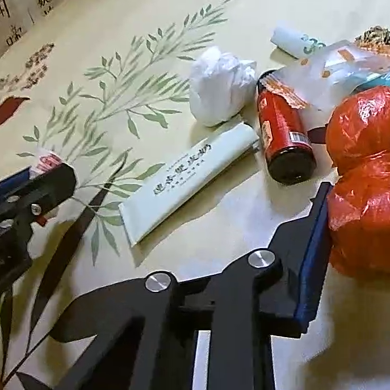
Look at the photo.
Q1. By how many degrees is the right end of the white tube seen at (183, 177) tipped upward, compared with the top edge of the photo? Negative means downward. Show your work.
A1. Ends: right (251, 125); left (119, 230)
Result: 38

